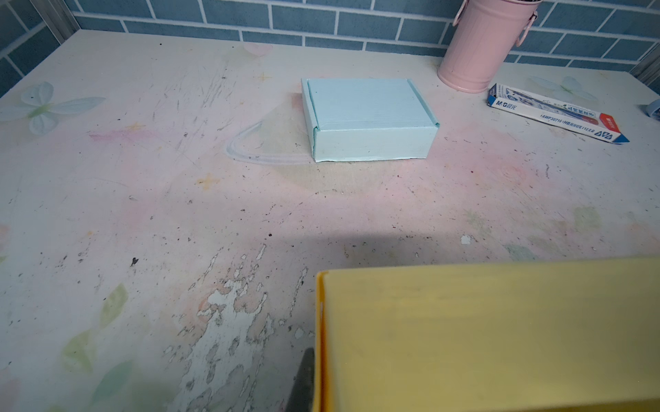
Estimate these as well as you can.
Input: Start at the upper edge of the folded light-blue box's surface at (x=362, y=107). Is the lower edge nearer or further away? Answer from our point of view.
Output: Nearer.
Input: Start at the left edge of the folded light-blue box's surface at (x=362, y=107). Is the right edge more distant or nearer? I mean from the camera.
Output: More distant.
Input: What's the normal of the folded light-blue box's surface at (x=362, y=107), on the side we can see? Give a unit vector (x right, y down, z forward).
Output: x=0.11, y=-0.59, z=-0.80
